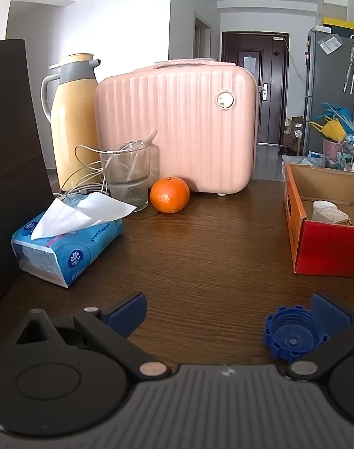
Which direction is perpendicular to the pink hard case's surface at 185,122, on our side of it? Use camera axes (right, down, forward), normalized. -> (-0.30, 0.49, -0.82)
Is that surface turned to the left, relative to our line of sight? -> yep
